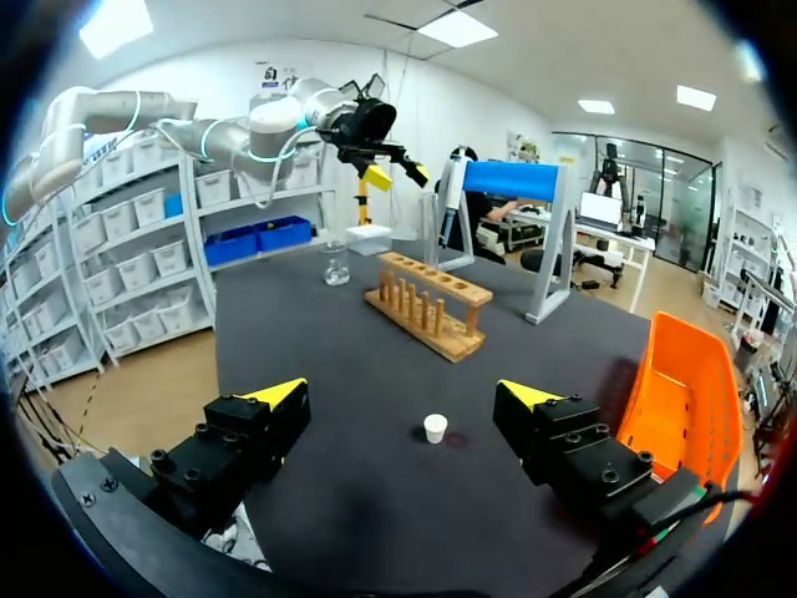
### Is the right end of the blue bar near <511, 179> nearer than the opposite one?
Yes

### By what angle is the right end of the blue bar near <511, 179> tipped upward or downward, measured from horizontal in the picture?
6 degrees down

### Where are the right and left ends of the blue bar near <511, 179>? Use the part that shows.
<558, 186> and <463, 175>

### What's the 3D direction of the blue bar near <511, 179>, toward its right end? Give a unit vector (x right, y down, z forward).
[0.56, 0.36, -0.74]

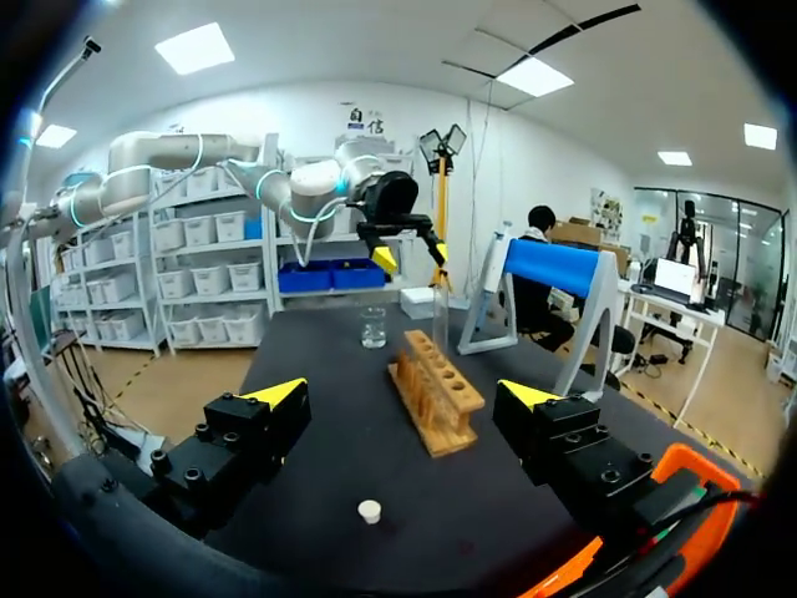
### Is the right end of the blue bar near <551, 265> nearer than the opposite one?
Yes

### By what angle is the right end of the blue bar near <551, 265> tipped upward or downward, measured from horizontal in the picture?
12 degrees down

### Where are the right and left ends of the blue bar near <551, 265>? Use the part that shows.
<595, 275> and <506, 256>

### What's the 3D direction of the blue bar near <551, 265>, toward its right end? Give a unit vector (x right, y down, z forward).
[0.26, 0.25, -0.93]

